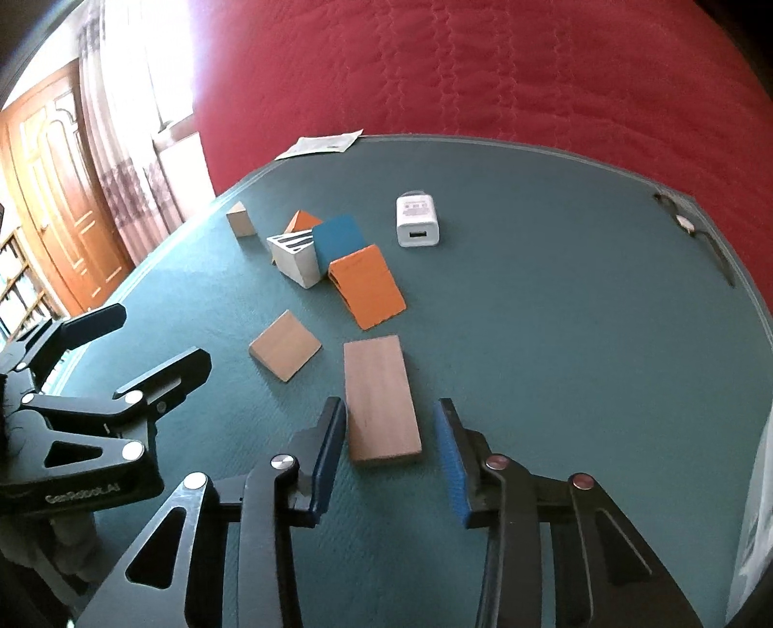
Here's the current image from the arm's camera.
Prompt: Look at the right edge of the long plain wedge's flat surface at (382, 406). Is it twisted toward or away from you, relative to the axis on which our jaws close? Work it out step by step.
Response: Normal (right, down, forward): x=-0.16, y=-0.65, z=-0.74
Line between the fingertips: x=1.00, y=0.00, z=0.00
Result: Toward

